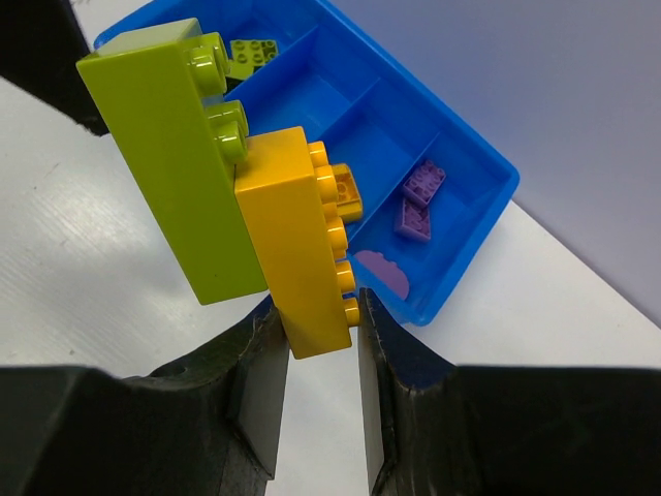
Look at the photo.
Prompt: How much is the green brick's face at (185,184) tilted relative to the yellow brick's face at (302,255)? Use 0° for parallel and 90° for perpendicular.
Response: 2 degrees.

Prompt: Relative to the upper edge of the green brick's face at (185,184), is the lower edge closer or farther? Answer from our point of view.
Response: Farther.

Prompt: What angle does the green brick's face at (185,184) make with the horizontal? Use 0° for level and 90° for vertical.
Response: 51 degrees.

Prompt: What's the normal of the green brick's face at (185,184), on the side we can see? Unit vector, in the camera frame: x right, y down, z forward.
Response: (0.15, 0.58, -0.80)

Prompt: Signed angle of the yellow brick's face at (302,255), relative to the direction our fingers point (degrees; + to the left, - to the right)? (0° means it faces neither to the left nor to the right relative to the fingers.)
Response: -12

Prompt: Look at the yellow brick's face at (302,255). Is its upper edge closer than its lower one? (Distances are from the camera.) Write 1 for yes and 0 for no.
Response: 1

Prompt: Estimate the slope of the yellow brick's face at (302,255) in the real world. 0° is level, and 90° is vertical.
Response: 52 degrees.

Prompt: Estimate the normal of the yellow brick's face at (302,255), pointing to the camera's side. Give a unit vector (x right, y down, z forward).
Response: (0.18, 0.60, -0.78)

